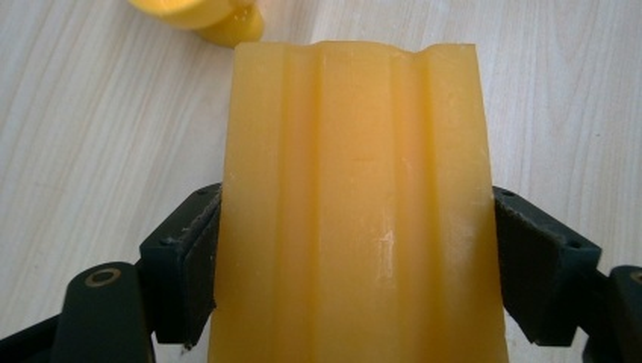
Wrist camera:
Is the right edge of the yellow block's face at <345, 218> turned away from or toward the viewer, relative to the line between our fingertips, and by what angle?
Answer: Toward the viewer by 1 degree.
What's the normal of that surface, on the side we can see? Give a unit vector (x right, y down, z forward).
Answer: x=-0.02, y=-0.19, z=-0.98
